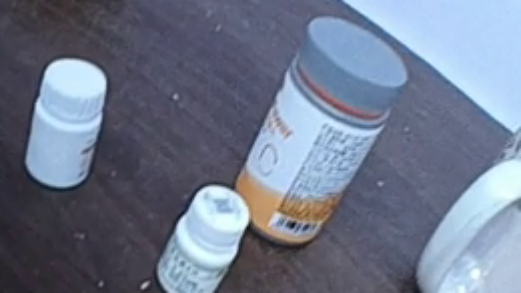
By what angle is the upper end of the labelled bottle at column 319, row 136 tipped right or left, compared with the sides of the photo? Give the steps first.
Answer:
Ends: upper column 368, row 32; lower column 265, row 237
Result: right by 27°
